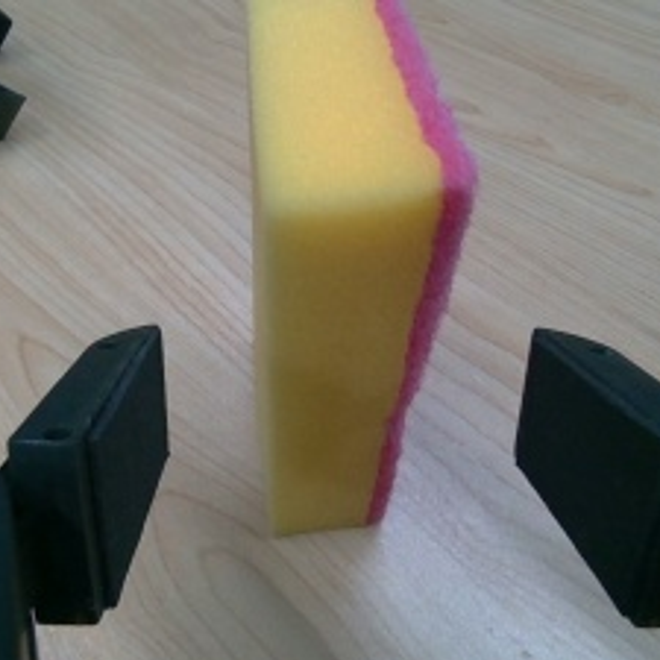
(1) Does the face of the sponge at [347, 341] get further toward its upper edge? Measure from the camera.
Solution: no
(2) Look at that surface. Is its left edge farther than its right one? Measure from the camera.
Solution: no
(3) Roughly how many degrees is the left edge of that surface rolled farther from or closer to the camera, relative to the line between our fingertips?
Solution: closer by 4 degrees
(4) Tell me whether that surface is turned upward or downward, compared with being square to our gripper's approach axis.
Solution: down
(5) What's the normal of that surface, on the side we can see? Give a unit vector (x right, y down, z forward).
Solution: x=0.11, y=0.75, z=-0.65
